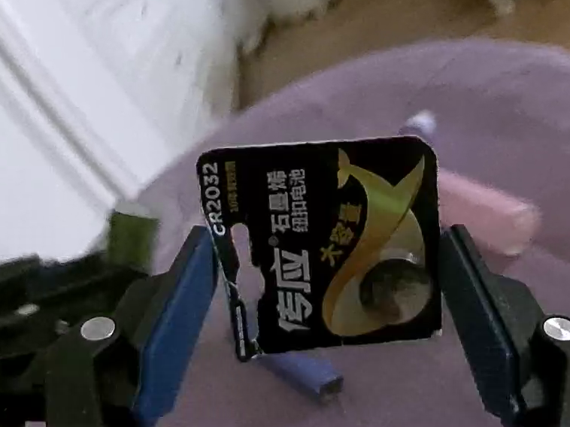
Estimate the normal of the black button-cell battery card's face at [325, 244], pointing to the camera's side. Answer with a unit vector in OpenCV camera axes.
(-0.14, 0.18, -0.97)

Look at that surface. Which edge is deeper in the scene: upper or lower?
lower

